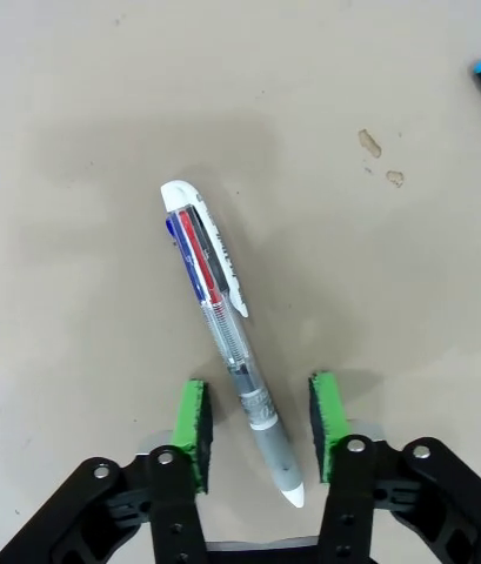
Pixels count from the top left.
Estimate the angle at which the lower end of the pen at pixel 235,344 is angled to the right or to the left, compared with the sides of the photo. Right by 20 degrees
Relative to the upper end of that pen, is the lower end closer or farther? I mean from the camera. Farther
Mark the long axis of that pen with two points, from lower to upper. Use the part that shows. 297,507 and 175,179
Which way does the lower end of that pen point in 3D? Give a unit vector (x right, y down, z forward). x=0.32, y=0.91, z=0.27
